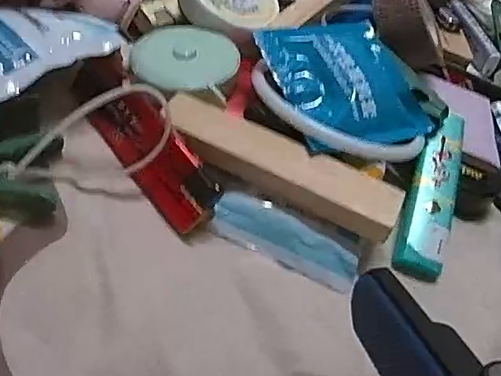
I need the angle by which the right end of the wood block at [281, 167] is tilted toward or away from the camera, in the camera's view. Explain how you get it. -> Ends: right [396, 223]; left [165, 112]
Axis, left to right (right, down, forward): [0.88, 0.44, -0.18]
Result: 8 degrees toward
